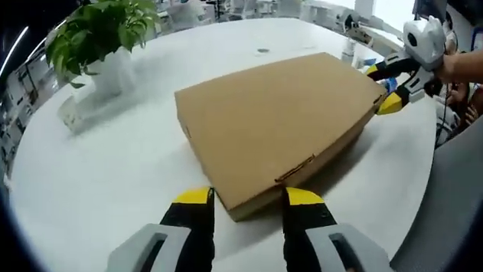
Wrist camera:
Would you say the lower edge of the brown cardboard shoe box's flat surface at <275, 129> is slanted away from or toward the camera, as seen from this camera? Toward
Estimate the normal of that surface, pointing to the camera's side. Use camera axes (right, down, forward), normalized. (-0.03, -0.61, -0.79)
